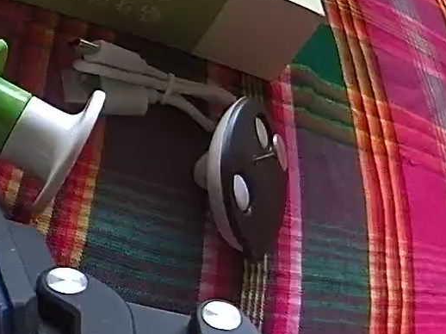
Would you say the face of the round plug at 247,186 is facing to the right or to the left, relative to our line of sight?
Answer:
To the right.
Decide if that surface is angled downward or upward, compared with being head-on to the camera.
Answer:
Upward.
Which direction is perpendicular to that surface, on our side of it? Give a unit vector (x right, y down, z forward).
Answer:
(0.78, -0.24, -0.58)
